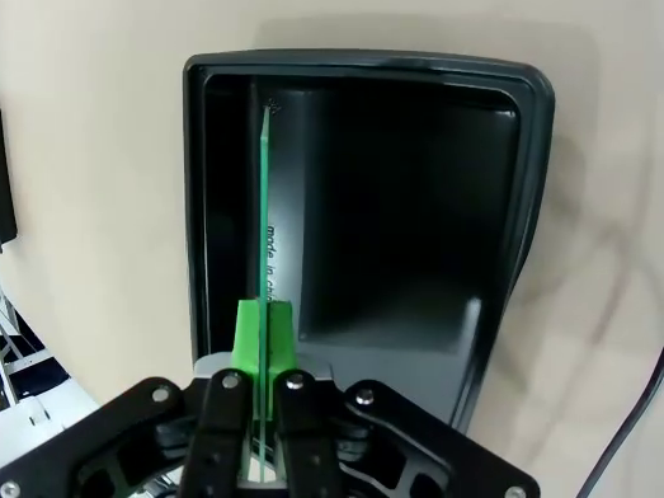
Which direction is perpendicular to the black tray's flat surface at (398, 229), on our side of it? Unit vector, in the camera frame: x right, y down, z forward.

(-0.55, 0.30, -0.78)

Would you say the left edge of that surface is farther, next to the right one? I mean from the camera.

Yes.

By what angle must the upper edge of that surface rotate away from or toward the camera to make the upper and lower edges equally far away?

Turn it 17° away from the camera.

